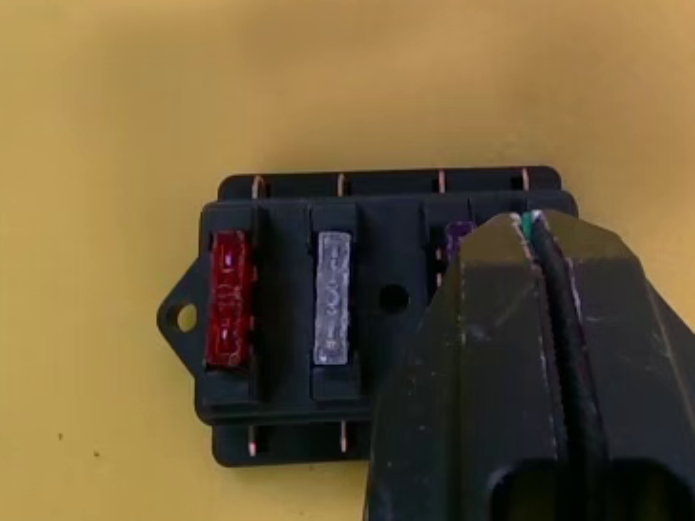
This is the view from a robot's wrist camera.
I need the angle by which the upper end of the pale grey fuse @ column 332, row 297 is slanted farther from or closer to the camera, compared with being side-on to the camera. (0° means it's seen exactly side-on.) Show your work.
Ends: upper column 334, row 232; lower column 330, row 363
Axis, lower to upper (right, down, forward): (0.02, -0.96, 0.26)
Result: 13° farther
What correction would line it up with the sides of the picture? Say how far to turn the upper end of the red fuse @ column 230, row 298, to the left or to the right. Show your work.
Ends: upper column 233, row 231; lower column 226, row 367
Result: turn it 3° left
